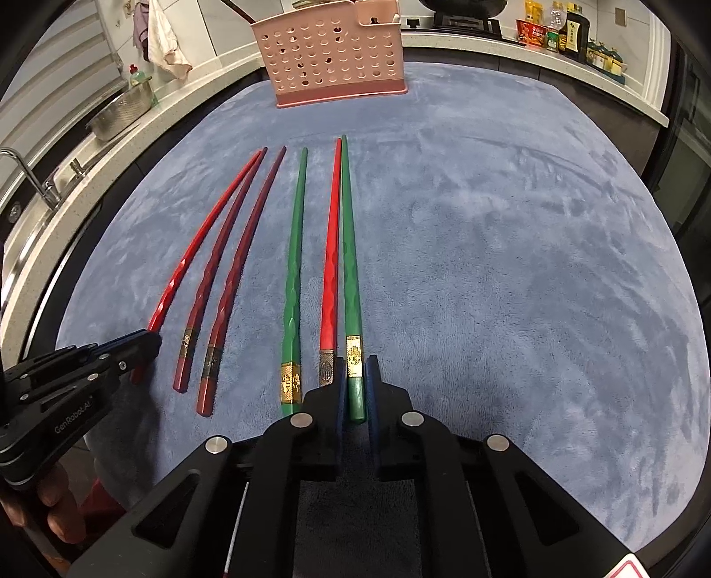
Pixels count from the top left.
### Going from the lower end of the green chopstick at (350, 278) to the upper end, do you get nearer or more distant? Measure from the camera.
more distant

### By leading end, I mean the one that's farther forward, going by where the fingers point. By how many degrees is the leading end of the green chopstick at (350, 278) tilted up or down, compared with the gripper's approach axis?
up by 45 degrees

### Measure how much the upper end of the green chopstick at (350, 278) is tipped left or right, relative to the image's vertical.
left by 3 degrees

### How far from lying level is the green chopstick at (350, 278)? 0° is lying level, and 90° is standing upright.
1 degree

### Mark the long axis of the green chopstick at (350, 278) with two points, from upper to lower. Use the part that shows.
(344, 135) and (358, 423)

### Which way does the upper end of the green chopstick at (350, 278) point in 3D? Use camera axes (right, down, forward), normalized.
[-0.05, -0.84, 0.54]

